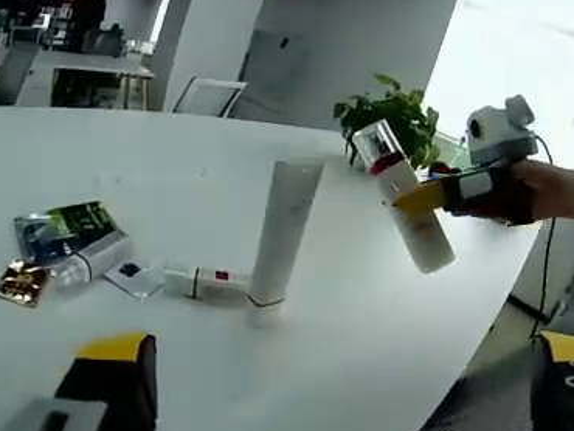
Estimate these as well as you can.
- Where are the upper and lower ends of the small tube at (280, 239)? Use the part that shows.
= (302, 157) and (260, 320)
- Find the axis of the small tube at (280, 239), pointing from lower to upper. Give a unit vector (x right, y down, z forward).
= [0.24, -0.90, -0.36]
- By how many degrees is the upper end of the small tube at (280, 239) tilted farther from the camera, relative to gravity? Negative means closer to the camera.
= 3
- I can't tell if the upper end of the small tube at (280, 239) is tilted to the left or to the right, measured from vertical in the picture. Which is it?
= Right.
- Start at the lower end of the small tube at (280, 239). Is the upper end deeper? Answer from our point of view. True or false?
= False.
